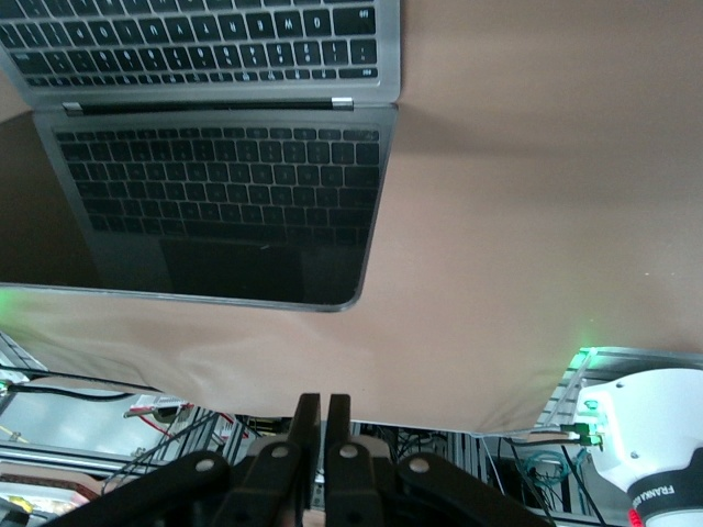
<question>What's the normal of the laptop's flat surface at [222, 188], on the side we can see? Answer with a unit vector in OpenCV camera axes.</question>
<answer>(-0.08, -0.75, -0.66)</answer>
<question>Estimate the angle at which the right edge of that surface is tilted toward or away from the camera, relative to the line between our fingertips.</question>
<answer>Toward by 4 deg</answer>
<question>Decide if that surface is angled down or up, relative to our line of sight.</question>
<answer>Up</answer>
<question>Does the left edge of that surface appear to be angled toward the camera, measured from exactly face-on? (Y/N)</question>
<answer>N</answer>
